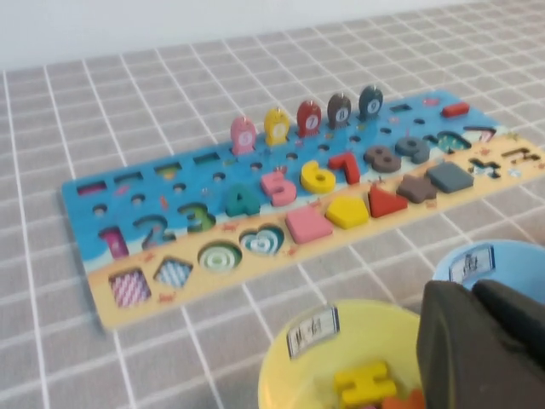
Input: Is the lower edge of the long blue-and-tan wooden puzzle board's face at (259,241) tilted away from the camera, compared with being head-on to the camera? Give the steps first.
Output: Normal (right, down, forward): [0.01, -0.76, -0.65]
Result: No
